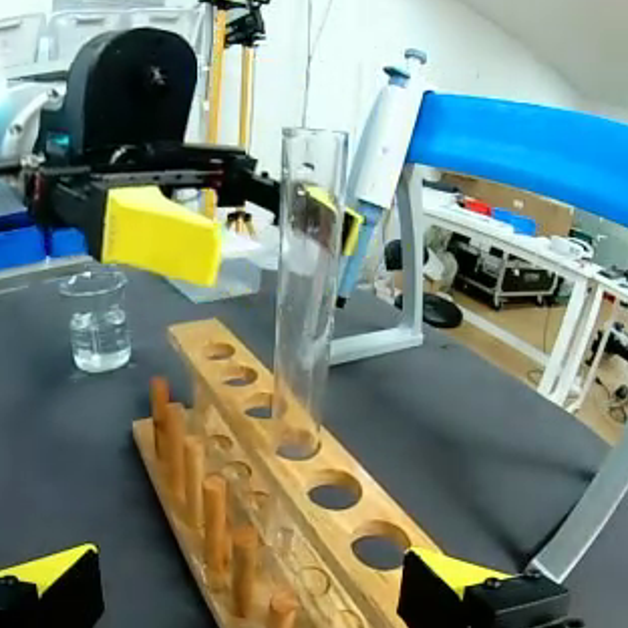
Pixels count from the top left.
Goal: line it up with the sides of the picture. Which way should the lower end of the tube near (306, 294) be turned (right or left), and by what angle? Turn it 4° right.
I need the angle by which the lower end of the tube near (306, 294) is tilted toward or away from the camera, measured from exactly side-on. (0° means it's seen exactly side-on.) 27° away.
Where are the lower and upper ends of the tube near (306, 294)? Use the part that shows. (293, 459) and (314, 130)
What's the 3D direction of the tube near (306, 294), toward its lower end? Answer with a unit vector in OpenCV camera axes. [-0.07, 0.90, 0.43]
